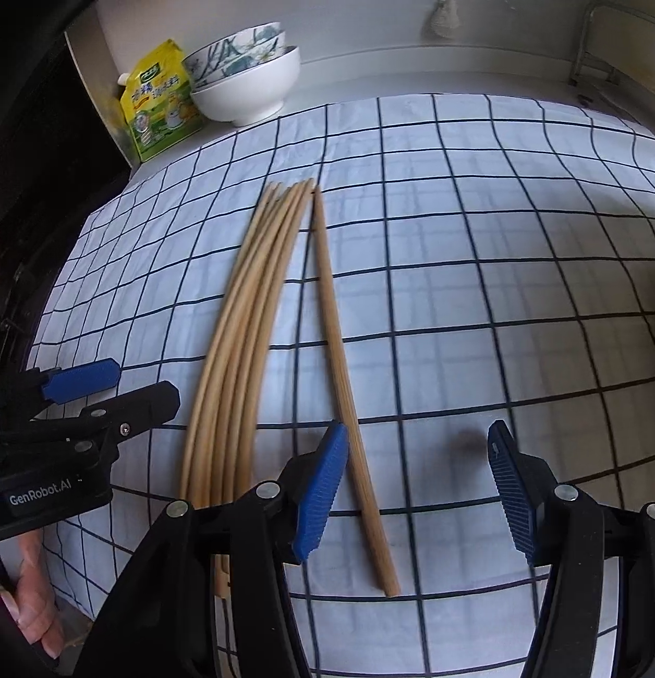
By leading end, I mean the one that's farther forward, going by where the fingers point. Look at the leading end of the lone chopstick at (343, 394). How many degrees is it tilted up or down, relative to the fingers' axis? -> 52 deg up
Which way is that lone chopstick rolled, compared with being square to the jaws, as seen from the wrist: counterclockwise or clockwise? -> Counterclockwise
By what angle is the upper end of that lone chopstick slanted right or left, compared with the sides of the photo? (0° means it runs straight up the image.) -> 11 deg left
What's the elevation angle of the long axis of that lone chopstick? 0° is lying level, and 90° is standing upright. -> 0 deg
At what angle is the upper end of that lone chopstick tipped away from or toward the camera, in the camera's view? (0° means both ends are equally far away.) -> 29 deg away
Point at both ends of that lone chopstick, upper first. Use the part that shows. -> (316, 187) and (394, 595)
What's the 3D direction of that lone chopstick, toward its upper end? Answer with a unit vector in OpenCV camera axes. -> [-0.13, -0.87, 0.48]
